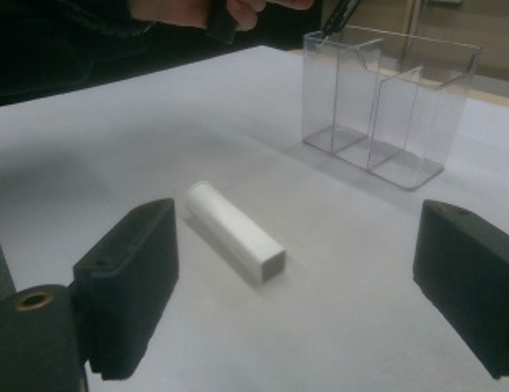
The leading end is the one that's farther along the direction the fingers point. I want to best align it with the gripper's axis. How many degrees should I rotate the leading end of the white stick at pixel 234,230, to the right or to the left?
turn it to the right by 39°
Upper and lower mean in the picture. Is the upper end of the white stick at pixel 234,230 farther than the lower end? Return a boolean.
true
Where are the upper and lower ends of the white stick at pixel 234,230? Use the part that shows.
192,186 and 277,274
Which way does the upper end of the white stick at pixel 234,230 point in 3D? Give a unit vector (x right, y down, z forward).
(-0.59, -0.50, 0.64)
